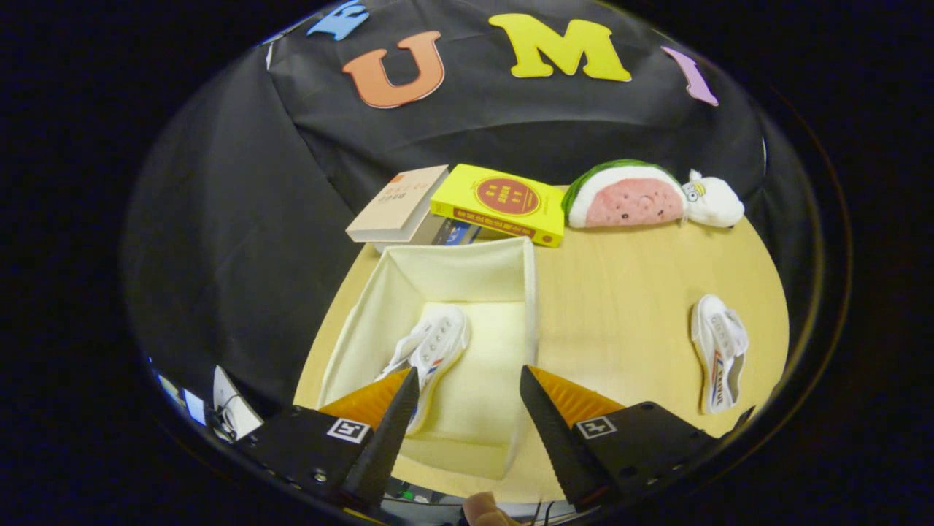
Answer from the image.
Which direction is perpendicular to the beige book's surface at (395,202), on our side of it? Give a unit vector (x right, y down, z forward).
x=-0.27, y=-0.62, z=-0.74

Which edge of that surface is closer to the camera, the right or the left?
right

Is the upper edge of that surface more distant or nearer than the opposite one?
more distant

